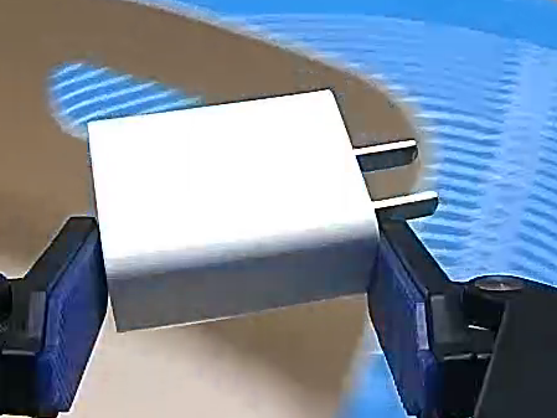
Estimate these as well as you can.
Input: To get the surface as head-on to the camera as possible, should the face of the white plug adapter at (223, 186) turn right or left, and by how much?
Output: Turn it 5 degrees right
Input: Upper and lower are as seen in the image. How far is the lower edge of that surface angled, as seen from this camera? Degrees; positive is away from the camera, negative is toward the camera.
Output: -45
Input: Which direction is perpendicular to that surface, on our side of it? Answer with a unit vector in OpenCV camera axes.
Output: [-0.02, -0.68, -0.73]
